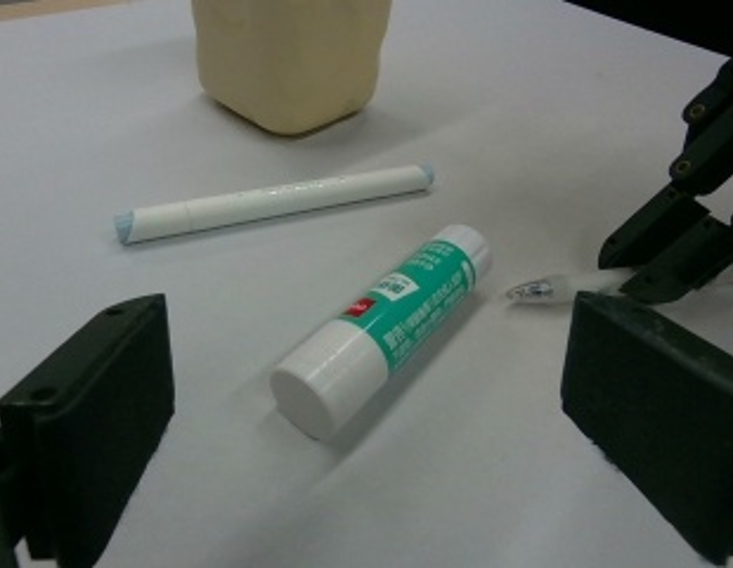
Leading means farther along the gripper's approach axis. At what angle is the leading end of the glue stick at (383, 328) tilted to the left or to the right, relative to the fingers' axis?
right by 43°

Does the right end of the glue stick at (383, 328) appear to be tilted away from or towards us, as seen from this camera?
away

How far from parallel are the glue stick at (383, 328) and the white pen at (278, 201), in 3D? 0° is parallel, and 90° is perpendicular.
26°

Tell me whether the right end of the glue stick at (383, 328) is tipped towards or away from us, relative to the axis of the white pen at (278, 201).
away

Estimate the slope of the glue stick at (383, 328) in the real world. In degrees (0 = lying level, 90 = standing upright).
2°

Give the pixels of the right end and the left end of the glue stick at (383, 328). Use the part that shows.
(480, 237) and (286, 418)

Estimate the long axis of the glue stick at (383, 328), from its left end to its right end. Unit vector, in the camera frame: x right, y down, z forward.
x=0.61, y=-0.51, z=0.61

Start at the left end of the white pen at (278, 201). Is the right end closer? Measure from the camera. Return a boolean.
false

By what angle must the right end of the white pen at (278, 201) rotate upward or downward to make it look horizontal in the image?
turn it down by 10°

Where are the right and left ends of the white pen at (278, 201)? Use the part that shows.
(433, 175) and (116, 228)

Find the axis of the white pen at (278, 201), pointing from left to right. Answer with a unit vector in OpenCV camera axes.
x=0.88, y=-0.22, z=0.42

